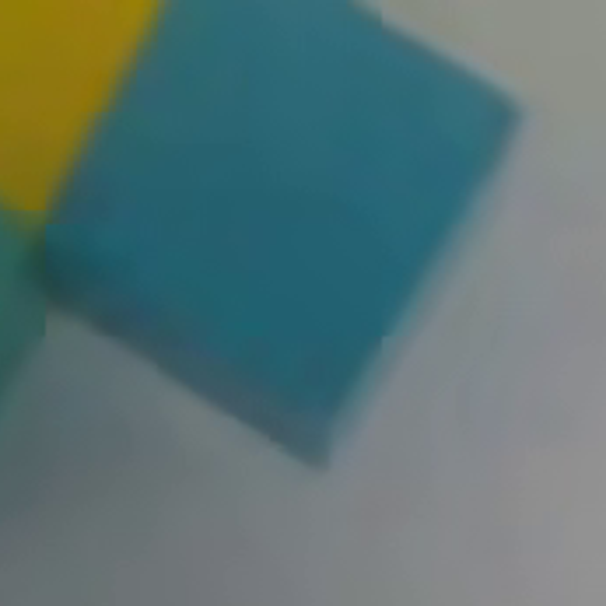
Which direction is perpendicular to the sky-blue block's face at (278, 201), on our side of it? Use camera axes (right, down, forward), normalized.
(0.12, -0.17, -0.98)

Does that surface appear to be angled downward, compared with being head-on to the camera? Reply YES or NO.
NO

